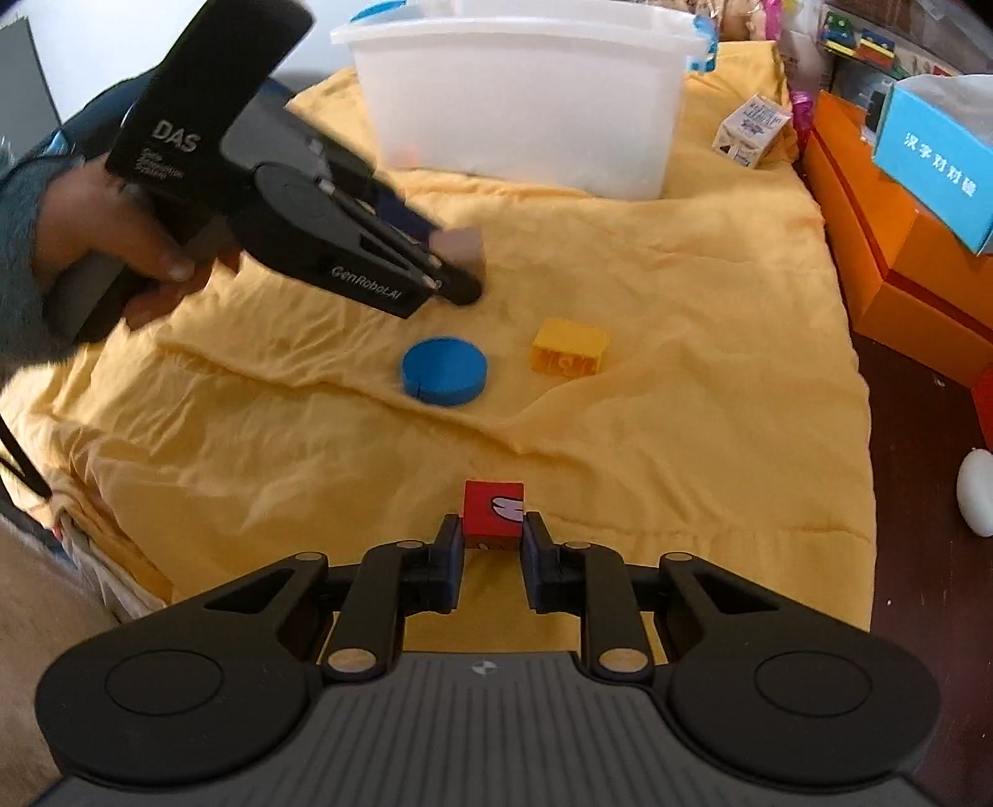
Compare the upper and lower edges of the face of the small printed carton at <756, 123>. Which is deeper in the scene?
upper

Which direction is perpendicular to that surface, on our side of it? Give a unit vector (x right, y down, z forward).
x=-0.07, y=-0.35, z=-0.93

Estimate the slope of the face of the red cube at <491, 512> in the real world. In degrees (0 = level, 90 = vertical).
3°

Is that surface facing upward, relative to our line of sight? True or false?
true

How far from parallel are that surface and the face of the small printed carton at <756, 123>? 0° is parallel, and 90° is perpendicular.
18°

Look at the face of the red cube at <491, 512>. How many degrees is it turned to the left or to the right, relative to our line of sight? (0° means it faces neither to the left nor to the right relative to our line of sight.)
2° left

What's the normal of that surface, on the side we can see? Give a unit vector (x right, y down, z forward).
x=-0.02, y=-0.62, z=-0.79

